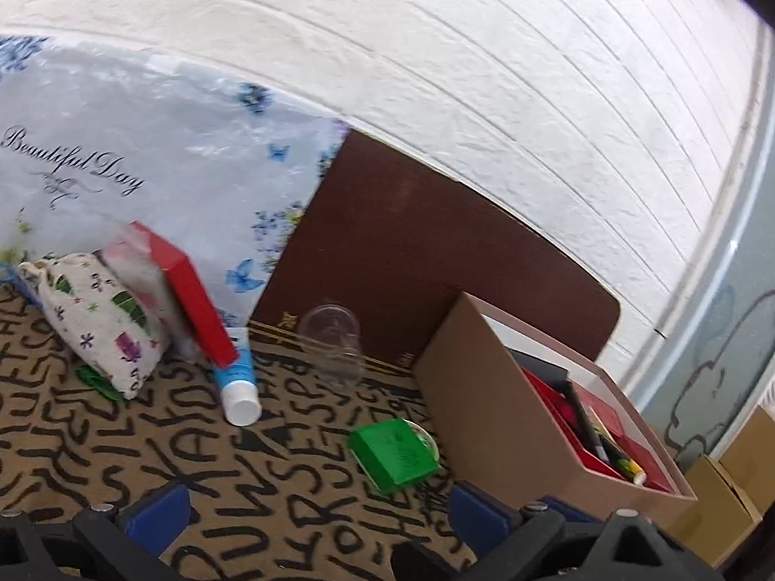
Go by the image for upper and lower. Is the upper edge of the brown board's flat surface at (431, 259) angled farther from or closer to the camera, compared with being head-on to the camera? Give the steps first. Normal (right, down, forward): [0.30, 0.36, -0.88]
Result: Closer
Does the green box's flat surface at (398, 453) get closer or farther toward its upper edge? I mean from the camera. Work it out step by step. Normal (right, down, forward): [0.44, -0.82, -0.37]
Result: Farther
